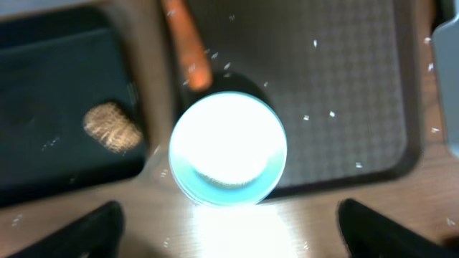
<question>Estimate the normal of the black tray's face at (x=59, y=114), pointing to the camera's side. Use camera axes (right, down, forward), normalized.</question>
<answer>x=0.04, y=0.07, z=-1.00</answer>
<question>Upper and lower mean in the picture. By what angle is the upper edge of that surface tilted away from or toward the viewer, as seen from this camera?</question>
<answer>1° toward</answer>
